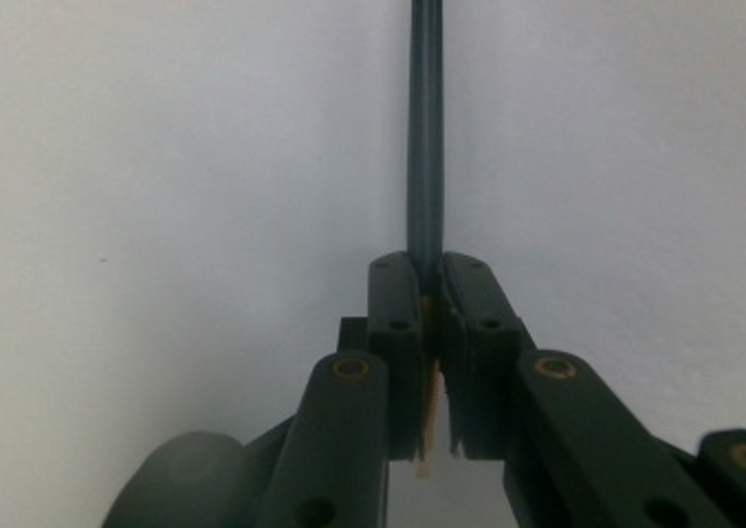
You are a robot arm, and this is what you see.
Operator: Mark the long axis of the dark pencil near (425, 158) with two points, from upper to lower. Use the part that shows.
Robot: (427, 0) and (424, 297)
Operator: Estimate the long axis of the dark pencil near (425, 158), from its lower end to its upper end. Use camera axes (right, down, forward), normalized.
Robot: (0.01, -1.00, -0.04)
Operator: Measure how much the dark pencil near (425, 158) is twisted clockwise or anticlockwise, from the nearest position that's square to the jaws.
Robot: 0 degrees
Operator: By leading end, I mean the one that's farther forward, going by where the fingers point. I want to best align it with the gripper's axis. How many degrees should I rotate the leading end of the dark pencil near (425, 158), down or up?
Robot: Turn it down by 74 degrees
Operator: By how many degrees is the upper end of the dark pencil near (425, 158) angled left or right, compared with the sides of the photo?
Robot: Right by 1 degree
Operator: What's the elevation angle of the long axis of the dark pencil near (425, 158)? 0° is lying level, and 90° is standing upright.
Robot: 0 degrees
